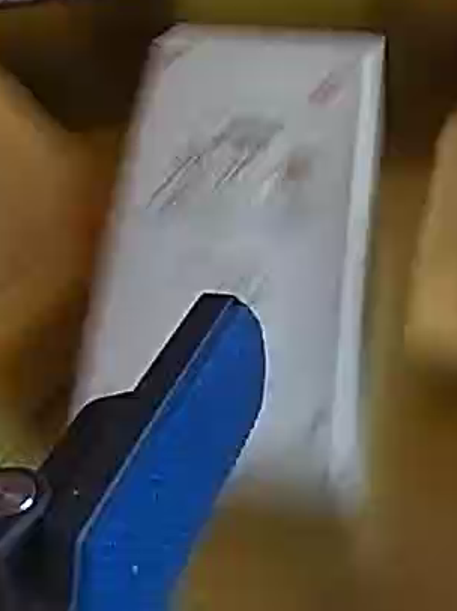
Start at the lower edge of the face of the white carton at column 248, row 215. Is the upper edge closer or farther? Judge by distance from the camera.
farther
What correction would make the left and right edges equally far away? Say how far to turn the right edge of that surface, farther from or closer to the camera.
turn it 8 degrees farther from the camera
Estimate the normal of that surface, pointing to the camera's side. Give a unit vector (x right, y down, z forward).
[-0.14, -0.38, -0.91]
